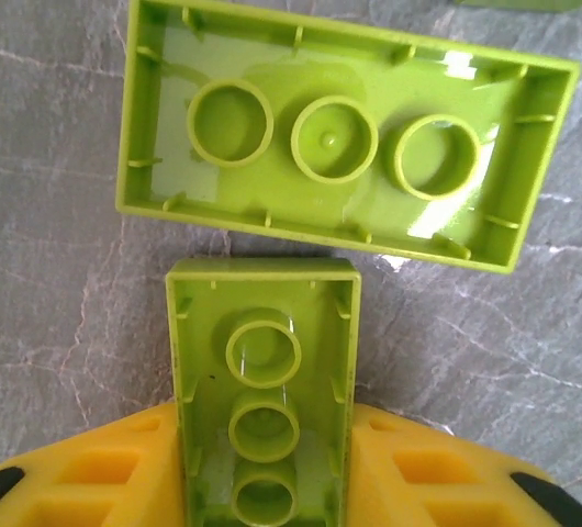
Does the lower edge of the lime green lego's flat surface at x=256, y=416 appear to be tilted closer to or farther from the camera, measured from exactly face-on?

farther

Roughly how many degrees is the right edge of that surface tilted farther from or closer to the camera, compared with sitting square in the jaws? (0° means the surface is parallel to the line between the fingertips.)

1° farther

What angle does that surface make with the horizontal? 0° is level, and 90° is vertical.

3°

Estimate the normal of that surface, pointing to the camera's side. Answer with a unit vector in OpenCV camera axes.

x=0.07, y=0.24, z=-0.97

